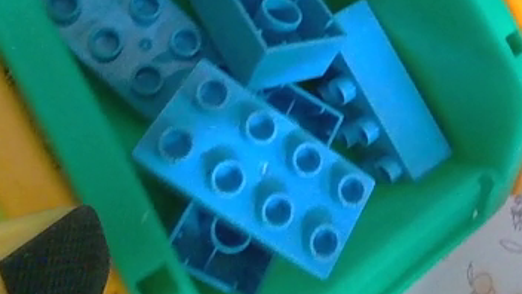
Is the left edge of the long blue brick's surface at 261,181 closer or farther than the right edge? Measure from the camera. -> Closer.
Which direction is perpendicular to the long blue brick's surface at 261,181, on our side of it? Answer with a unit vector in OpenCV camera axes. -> x=0.27, y=-0.08, z=-0.96
